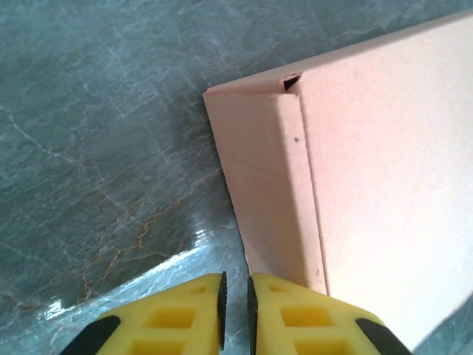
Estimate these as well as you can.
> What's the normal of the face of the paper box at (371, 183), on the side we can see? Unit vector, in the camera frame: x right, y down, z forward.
[0.53, 0.20, -0.82]
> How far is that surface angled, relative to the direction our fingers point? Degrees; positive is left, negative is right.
-33
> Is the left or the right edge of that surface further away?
Right.
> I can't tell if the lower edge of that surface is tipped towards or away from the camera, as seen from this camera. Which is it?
Away.
